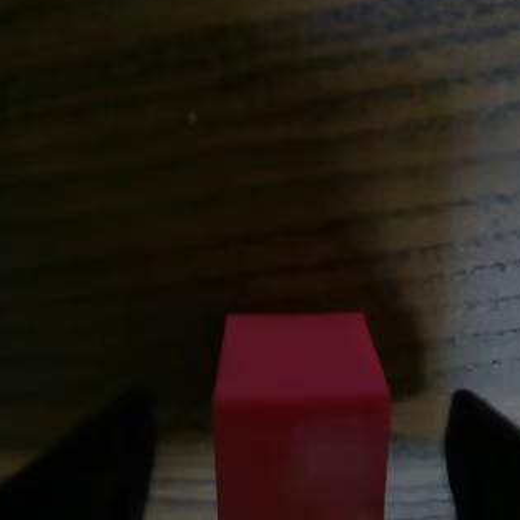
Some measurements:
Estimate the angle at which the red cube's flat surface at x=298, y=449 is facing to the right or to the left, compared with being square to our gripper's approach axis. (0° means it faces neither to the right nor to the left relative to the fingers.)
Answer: To the right by 5 deg
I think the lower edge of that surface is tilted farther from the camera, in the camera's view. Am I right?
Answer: Yep
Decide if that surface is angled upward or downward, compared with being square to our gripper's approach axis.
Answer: Upward
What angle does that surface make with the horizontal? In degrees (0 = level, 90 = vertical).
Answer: 2 deg
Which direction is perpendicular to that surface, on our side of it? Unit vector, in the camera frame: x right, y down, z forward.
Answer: x=0.00, y=0.30, z=-0.95
